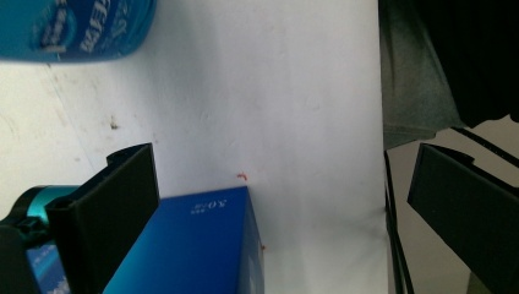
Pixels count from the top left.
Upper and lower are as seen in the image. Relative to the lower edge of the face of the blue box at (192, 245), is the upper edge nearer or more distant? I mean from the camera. More distant.
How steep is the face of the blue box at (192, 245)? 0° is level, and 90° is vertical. 89 degrees.
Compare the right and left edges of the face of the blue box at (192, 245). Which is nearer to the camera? Right.
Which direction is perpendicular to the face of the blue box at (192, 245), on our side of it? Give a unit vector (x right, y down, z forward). (-0.16, -0.91, -0.37)
